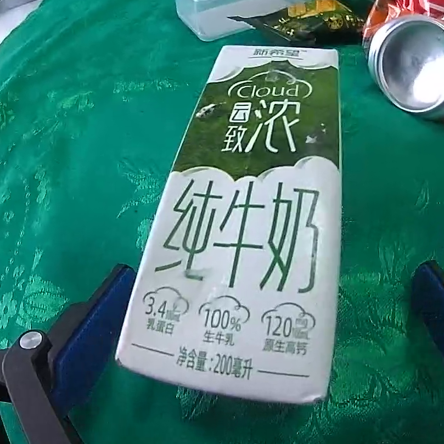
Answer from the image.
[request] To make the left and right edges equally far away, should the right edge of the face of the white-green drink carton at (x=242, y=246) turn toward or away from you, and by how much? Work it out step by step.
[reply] Normal (right, down, forward): (-0.18, -0.48, -0.86)
Result: Turn it away from me by 8 degrees.
